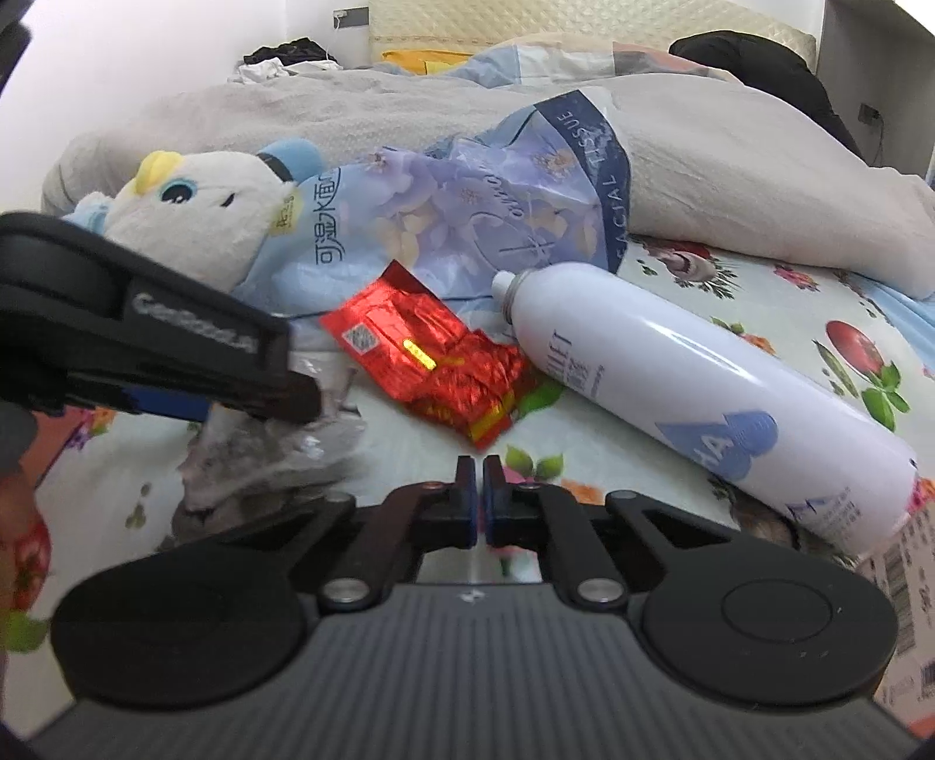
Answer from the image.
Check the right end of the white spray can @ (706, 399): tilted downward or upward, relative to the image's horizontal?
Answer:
Downward
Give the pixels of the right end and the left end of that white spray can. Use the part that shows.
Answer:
(895, 538) and (497, 273)
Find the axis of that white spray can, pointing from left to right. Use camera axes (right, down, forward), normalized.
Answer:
x=0.72, y=0.53, z=-0.45
